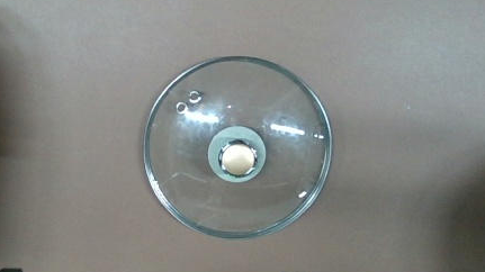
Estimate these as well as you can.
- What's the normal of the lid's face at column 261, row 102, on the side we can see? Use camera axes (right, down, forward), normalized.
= [0.09, 0.17, -0.98]
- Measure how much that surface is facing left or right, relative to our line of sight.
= Right by 8°
